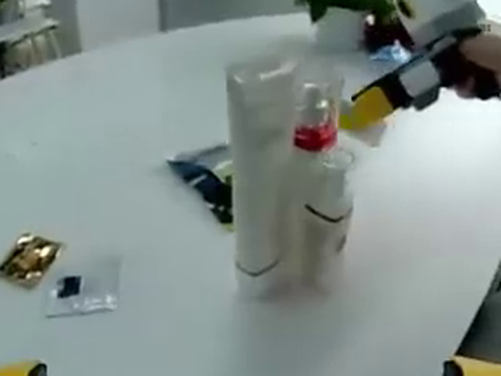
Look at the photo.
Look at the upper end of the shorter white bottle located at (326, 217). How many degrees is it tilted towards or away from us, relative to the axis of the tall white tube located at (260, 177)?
Away from us by 4°
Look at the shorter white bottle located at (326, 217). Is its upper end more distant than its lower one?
Nope
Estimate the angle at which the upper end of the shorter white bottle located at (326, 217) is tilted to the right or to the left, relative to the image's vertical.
To the right by 6°
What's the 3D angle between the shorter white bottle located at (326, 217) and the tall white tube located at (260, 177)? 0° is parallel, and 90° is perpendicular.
4°
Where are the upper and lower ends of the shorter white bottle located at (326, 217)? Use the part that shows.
(332, 148) and (317, 287)
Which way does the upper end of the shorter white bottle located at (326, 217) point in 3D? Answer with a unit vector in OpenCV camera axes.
[-0.02, -0.87, -0.49]
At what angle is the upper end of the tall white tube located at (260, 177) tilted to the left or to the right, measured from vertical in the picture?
To the right by 1°
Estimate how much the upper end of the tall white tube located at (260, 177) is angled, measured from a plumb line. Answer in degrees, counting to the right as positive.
-1
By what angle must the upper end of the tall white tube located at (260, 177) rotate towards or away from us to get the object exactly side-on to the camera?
Turn it away from us by 36°
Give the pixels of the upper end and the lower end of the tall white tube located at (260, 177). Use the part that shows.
(261, 59) and (258, 295)
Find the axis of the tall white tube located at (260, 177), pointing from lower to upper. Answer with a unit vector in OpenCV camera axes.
[-0.01, -0.83, -0.56]
